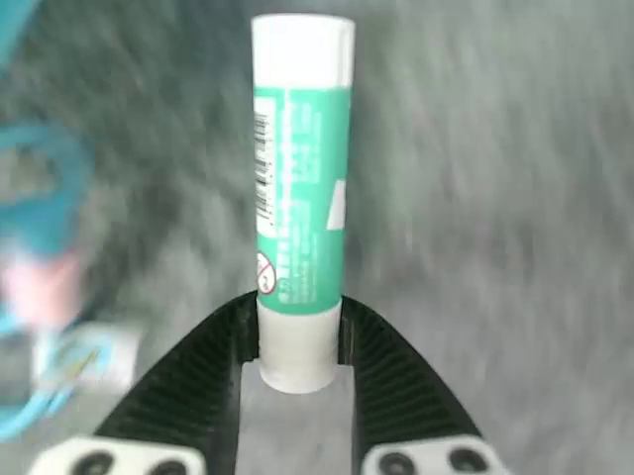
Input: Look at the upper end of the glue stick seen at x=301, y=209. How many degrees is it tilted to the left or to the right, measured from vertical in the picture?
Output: 1 degree right
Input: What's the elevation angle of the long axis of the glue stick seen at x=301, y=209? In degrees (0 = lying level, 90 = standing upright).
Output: 5 degrees
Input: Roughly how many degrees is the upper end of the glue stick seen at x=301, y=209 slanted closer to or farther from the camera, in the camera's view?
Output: 25 degrees closer
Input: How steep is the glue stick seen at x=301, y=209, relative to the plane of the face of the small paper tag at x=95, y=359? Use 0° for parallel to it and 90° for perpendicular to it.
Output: 5 degrees
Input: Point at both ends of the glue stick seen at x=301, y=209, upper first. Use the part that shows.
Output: x=304, y=14 and x=298, y=393
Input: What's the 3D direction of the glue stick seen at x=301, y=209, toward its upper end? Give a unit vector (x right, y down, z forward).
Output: (0.03, -0.91, -0.41)
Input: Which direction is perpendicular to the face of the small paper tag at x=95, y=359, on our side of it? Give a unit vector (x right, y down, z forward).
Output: (-0.01, 0.49, -0.87)
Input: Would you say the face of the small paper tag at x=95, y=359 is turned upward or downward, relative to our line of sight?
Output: down
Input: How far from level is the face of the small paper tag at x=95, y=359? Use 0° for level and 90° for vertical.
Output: 2 degrees
